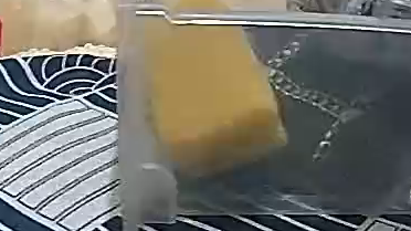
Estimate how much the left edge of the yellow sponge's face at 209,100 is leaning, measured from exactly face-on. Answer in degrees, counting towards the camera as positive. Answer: 6
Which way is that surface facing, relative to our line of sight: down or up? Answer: Down.
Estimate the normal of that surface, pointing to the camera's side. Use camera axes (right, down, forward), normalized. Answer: [0.08, 0.53, -0.84]
